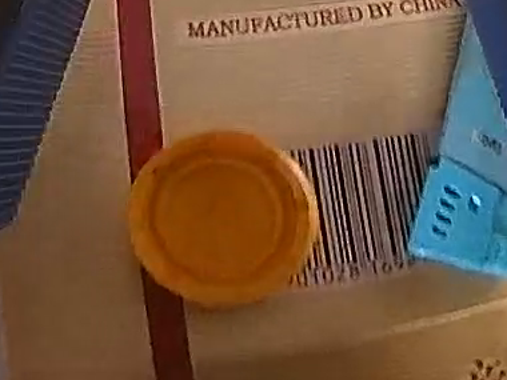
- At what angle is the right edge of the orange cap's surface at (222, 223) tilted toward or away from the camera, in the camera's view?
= 0 deg.
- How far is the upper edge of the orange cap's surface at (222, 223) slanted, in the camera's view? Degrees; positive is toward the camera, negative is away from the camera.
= 12
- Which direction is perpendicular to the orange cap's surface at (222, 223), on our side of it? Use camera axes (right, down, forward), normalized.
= (0.04, 0.17, -0.99)
